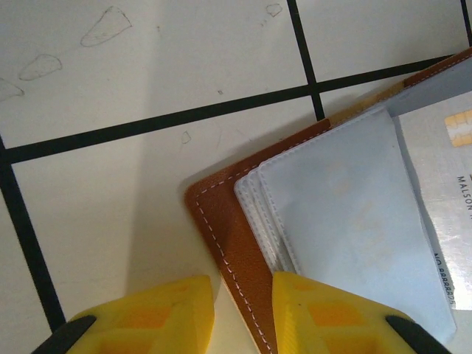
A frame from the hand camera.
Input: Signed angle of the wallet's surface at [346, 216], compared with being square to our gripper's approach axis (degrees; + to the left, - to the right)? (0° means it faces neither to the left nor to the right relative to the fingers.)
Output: -20
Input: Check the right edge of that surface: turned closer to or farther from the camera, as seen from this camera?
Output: farther
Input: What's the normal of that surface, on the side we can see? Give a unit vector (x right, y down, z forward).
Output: x=0.31, y=0.02, z=-0.95
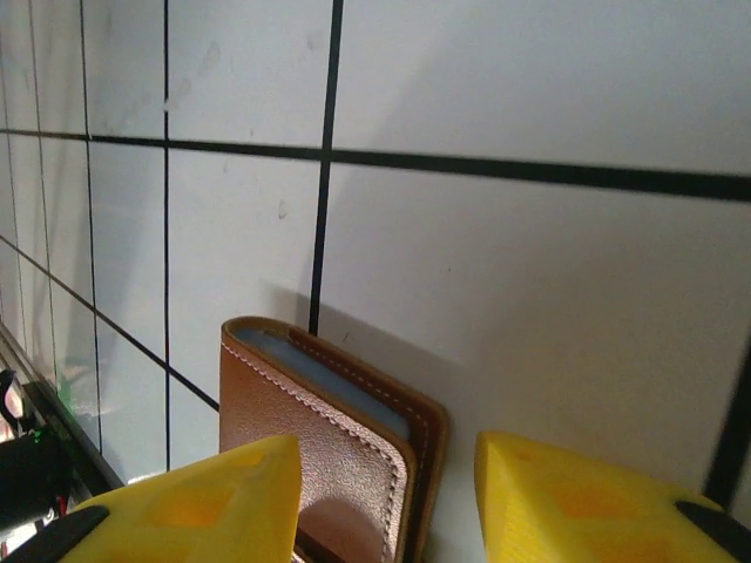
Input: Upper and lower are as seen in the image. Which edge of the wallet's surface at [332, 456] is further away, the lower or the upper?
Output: lower
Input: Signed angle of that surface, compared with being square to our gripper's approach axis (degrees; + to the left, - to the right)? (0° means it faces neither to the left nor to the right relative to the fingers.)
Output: 41
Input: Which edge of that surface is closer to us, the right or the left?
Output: right
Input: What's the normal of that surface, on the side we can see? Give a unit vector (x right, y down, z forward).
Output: x=-0.66, y=0.15, z=-0.74
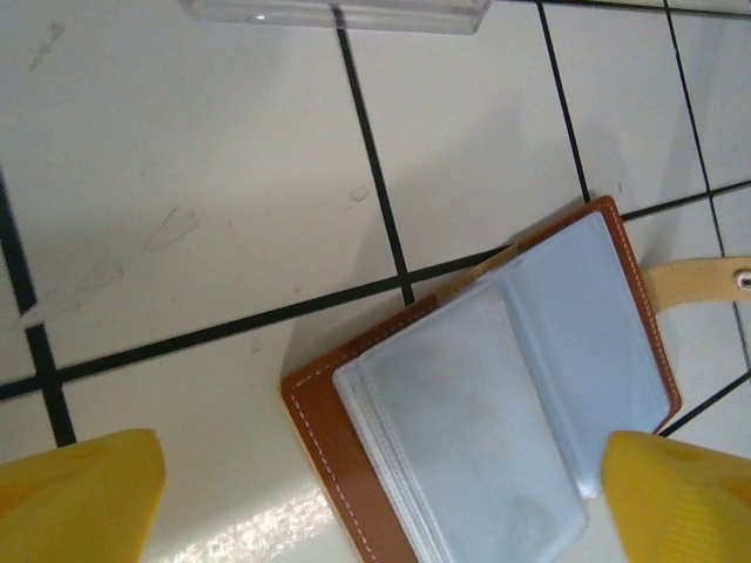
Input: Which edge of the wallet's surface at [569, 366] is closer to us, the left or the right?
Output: left
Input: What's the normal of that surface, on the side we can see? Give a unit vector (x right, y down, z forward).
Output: x=0.51, y=-0.12, z=-0.85
